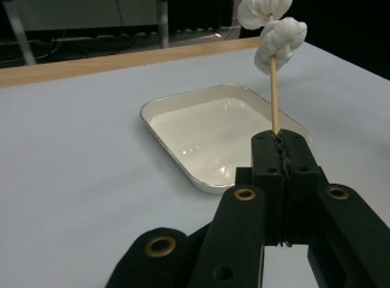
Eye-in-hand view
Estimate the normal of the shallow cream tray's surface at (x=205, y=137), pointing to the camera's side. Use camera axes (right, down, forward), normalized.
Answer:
x=0.03, y=-0.76, z=-0.65
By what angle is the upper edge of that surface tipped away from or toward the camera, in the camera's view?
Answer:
51 deg away
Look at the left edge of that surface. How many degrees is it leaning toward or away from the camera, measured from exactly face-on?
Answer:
5 deg toward
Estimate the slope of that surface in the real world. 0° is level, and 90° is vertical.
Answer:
0 deg
